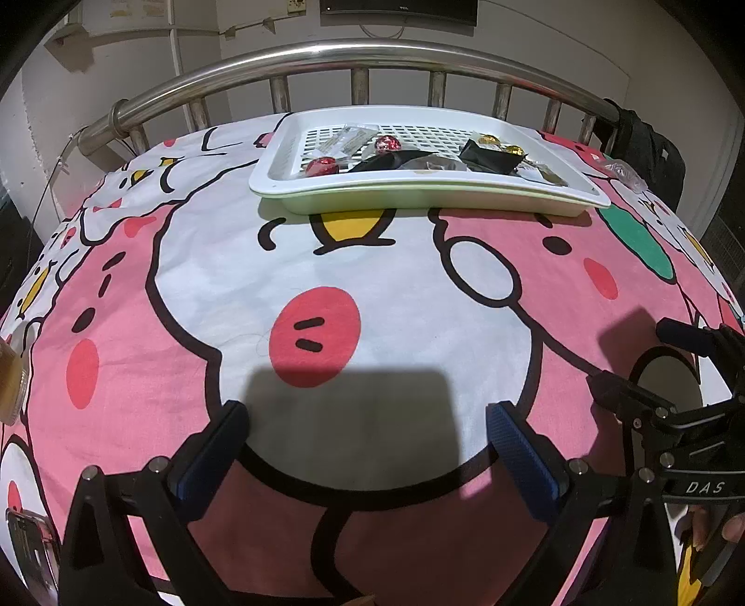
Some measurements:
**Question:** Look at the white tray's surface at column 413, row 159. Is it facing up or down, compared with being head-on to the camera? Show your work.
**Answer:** Normal (right, down, forward): (-0.03, -0.70, -0.71)
Result: Up.

